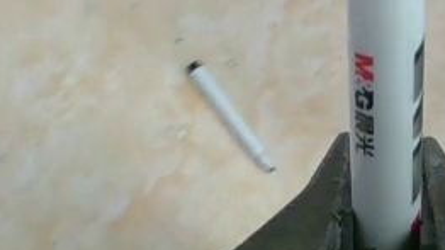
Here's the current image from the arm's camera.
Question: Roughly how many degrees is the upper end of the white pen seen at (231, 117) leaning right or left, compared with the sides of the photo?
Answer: Left by 37°

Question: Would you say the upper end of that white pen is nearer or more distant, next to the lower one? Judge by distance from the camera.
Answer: More distant

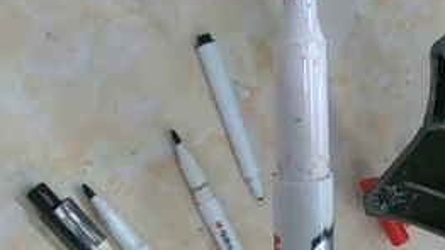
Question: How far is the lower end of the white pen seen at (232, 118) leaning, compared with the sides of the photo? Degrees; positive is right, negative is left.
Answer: 19

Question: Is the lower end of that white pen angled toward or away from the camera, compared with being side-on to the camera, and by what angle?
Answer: Toward the camera by 2°

